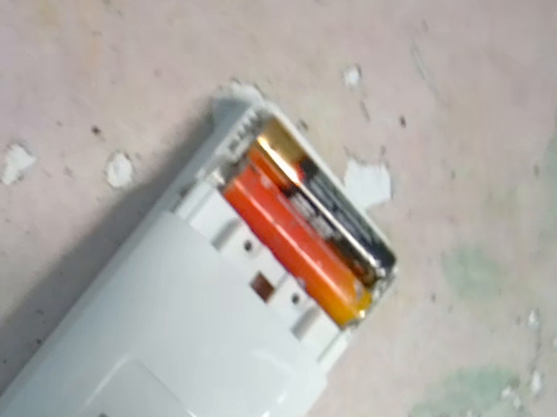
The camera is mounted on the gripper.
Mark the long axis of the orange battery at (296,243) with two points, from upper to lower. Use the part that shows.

(234,173) and (360,316)

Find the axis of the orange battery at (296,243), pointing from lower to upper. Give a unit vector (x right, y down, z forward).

(-0.64, -0.70, -0.31)

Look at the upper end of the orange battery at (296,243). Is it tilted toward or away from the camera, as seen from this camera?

Toward

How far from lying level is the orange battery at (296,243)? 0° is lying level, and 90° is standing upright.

0 degrees

